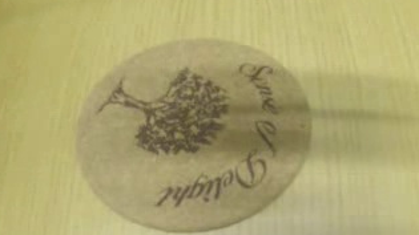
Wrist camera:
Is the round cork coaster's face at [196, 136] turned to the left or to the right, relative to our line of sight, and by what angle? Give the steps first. Normal (right, down, forward): [-0.10, -0.52, -0.85]
Result: left by 8 deg
